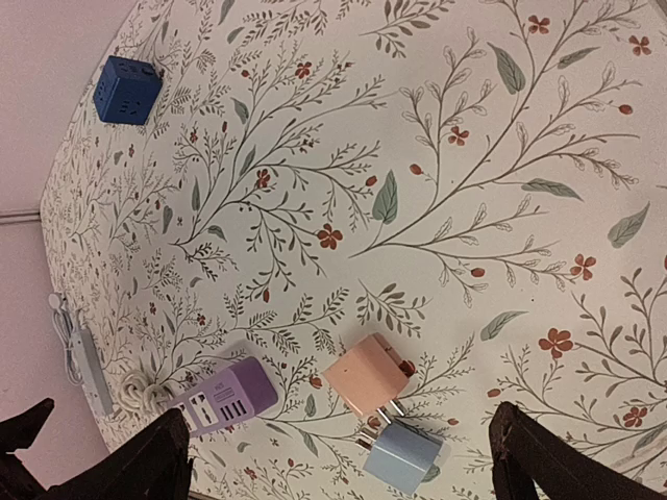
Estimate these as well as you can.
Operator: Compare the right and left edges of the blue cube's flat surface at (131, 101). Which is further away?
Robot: The right edge
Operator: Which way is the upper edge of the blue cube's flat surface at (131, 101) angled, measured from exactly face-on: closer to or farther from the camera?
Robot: Closer to the camera
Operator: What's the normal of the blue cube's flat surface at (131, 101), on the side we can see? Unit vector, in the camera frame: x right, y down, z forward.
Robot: x=0.59, y=0.75, z=-0.29
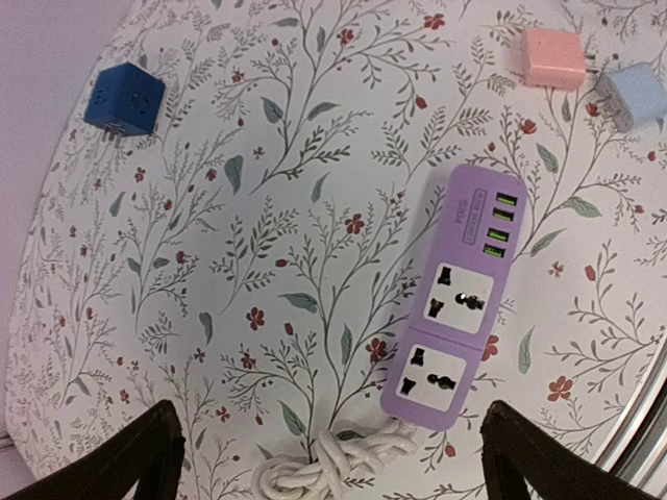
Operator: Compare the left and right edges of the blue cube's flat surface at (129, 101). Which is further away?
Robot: The right edge
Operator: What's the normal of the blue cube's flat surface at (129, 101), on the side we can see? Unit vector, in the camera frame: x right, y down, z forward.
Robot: x=0.92, y=0.15, z=-0.35
